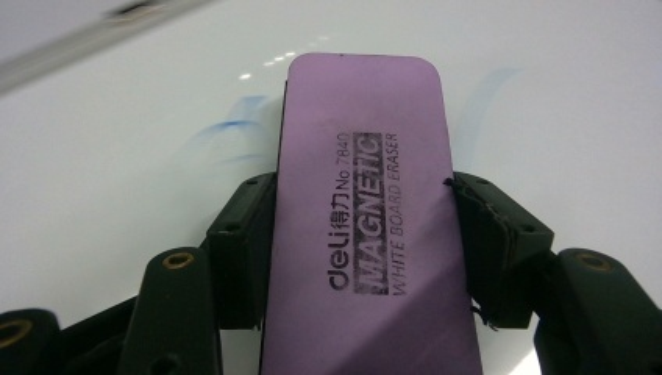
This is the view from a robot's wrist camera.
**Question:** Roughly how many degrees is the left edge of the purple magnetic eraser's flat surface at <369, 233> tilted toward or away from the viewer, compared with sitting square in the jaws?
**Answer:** toward by 3°

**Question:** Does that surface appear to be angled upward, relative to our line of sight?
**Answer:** yep

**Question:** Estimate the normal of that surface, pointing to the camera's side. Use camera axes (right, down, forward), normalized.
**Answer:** (0.06, -0.36, -0.93)

